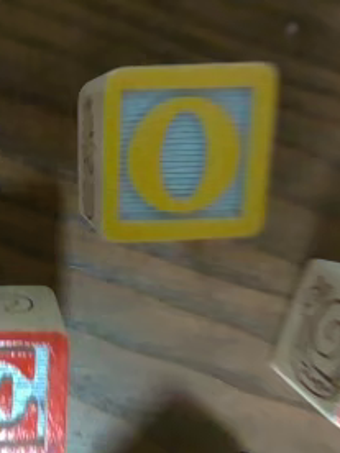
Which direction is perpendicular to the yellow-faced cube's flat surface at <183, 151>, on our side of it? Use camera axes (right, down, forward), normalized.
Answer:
x=0.28, y=0.19, z=-0.94
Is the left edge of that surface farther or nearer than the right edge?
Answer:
nearer
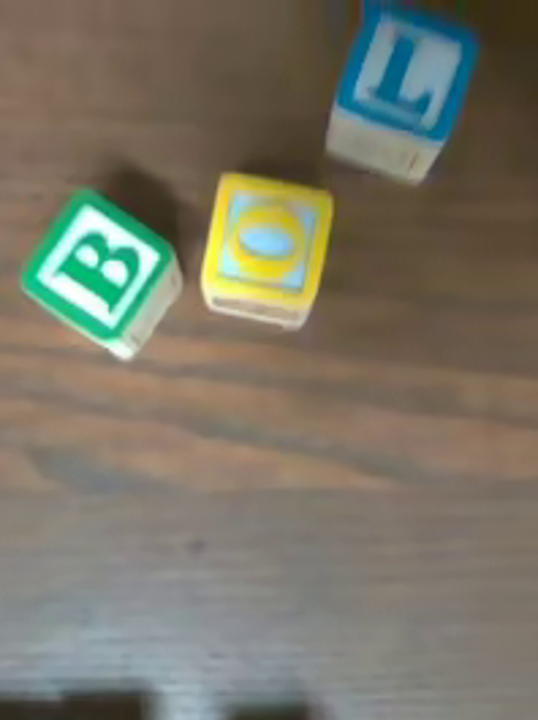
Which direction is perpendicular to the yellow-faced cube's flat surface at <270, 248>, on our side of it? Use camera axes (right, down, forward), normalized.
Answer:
x=0.03, y=-0.12, z=-0.99
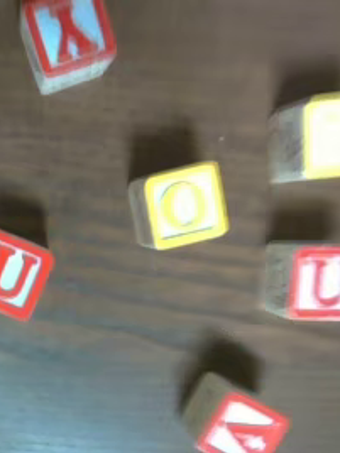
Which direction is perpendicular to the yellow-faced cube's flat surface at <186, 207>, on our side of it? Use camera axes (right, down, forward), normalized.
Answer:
x=0.29, y=0.03, z=-0.96
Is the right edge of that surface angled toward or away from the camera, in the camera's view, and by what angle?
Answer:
18 deg away
